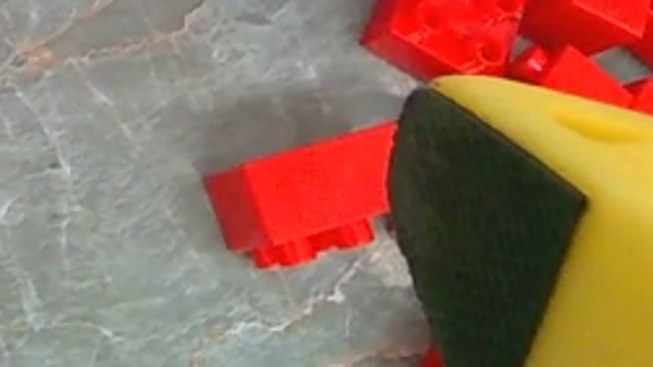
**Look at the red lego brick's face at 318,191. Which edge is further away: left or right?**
Right.

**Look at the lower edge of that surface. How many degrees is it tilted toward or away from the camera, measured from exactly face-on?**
7° toward.

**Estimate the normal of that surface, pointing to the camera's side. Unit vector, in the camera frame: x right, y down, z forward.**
x=0.40, y=-0.11, z=-0.91

